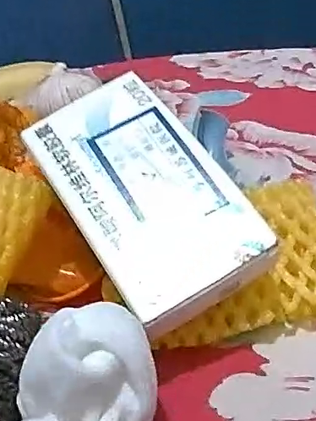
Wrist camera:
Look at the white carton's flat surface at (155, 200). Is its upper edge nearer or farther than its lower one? farther
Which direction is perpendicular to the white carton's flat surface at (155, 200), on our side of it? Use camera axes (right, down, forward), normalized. x=-0.13, y=-0.48, z=-0.87
